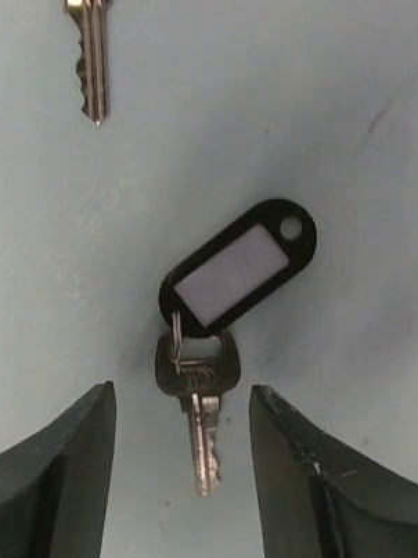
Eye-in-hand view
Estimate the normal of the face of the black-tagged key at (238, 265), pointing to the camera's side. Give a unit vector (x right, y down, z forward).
[0.00, 0.11, -0.99]
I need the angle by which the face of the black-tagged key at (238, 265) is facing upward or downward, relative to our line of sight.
Down by 5 degrees
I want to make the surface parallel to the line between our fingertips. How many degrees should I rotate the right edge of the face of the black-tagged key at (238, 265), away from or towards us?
Turn it away from us by 2 degrees
